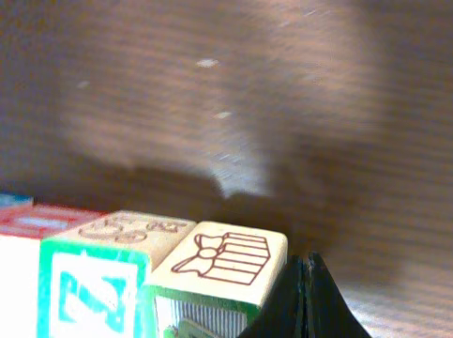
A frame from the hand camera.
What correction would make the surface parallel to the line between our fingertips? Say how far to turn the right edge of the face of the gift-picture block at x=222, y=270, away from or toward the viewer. turn it 5° toward the viewer
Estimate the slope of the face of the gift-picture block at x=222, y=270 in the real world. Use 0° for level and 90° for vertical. 79°
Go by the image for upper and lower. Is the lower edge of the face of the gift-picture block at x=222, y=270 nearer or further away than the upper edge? nearer
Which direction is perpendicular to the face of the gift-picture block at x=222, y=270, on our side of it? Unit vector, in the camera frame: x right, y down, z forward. (0.03, -0.95, -0.30)
